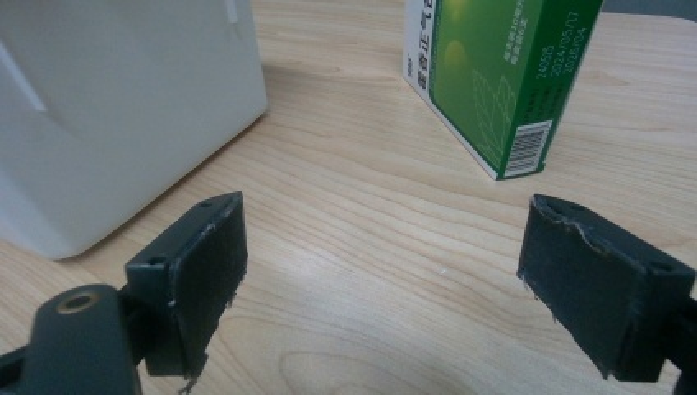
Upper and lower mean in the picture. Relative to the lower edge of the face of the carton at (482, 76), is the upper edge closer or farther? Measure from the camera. Closer
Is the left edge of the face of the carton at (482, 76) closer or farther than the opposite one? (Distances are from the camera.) Farther
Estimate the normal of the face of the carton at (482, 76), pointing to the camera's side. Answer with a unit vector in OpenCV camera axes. x=-0.97, y=0.21, z=-0.15
